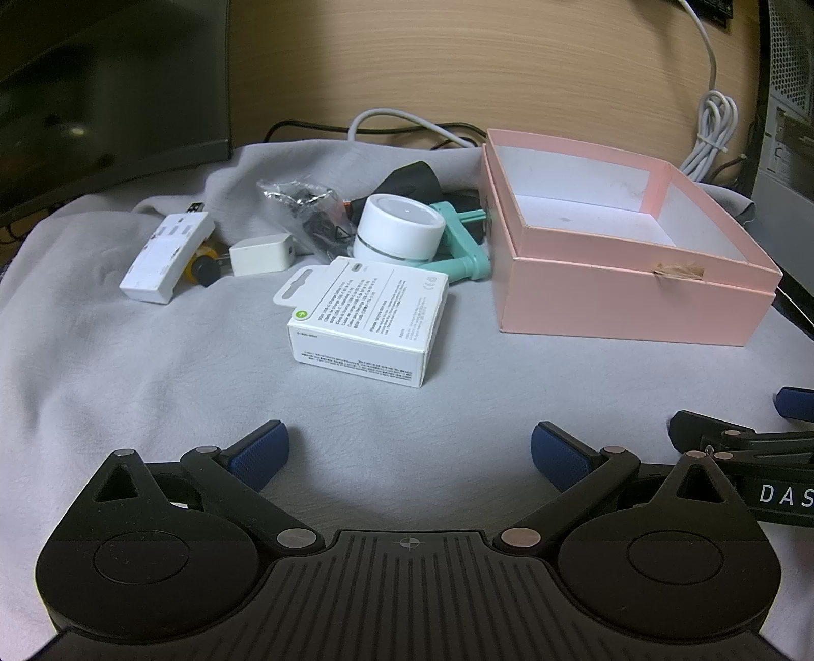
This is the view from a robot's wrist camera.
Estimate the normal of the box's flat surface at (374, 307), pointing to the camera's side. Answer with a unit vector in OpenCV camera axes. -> (0.03, -0.74, -0.67)
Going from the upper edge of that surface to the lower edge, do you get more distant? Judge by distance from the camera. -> No
